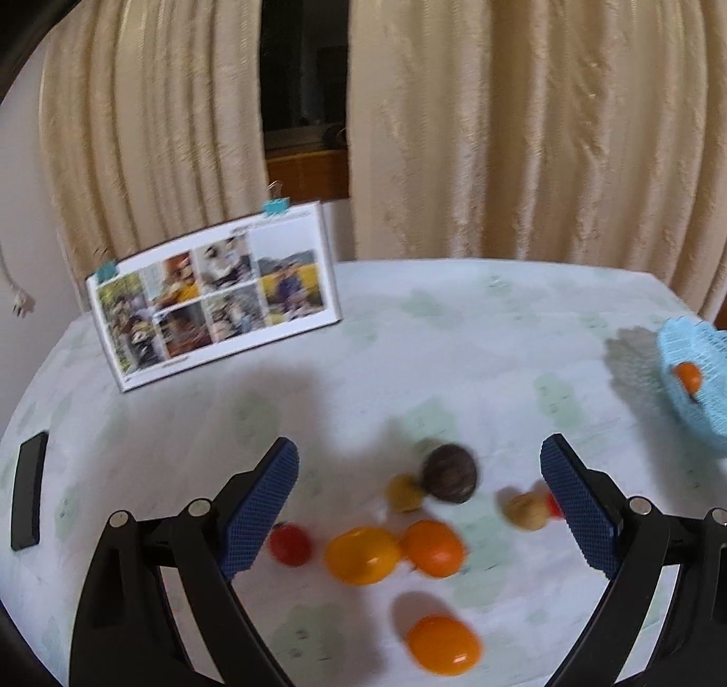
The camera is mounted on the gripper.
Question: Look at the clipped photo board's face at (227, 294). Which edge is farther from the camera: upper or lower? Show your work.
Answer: Normal (right, down, forward): [0.31, 0.30, -0.90]
Result: Lower

